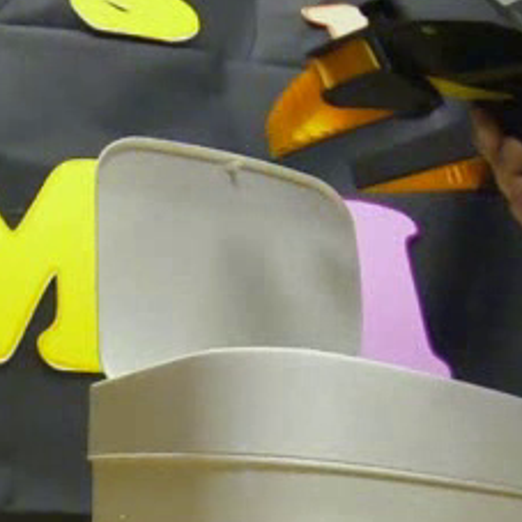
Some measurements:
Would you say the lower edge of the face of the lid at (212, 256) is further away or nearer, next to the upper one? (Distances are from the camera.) nearer
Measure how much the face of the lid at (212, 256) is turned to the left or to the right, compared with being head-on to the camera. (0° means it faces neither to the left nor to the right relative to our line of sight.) 27 degrees right
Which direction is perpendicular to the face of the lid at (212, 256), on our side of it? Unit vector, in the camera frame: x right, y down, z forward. [0.50, -0.23, -0.84]
